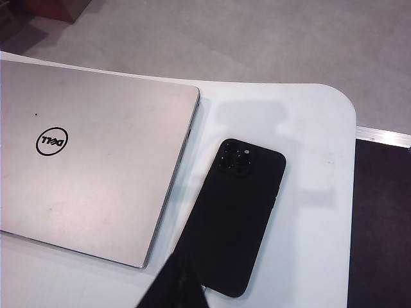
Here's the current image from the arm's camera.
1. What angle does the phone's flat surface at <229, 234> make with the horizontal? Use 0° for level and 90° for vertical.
4 degrees.
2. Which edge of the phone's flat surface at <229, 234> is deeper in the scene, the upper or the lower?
The upper edge.
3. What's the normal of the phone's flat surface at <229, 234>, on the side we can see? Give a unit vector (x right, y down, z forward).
(-0.11, -0.43, -0.90)
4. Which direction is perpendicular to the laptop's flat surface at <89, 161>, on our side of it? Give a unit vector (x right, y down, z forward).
(-0.10, -0.44, -0.89)
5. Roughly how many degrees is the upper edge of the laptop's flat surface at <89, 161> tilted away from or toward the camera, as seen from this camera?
27 degrees away from the camera.
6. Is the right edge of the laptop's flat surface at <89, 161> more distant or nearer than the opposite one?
Nearer.
